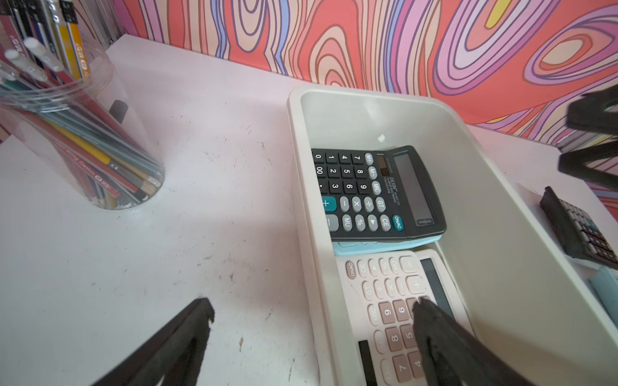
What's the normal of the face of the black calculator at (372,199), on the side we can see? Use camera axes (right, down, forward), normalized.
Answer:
x=0.15, y=-0.52, z=-0.84
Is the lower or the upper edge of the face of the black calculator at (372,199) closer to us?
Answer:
Lower
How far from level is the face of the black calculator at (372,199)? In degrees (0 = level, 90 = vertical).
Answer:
5°
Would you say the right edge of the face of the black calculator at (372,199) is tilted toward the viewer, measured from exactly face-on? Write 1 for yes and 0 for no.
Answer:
0
